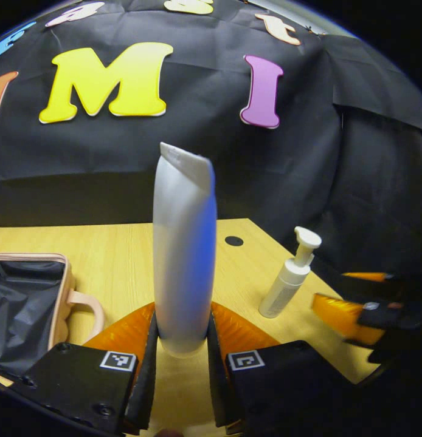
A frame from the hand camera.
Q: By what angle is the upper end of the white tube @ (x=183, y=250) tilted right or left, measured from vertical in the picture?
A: 1 deg right
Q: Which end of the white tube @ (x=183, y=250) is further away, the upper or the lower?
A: lower
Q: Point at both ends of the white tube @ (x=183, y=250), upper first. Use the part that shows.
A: (x=185, y=142) and (x=181, y=357)
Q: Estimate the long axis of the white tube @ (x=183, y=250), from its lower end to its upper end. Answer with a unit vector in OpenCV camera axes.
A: x=0.04, y=-0.98, z=-0.17
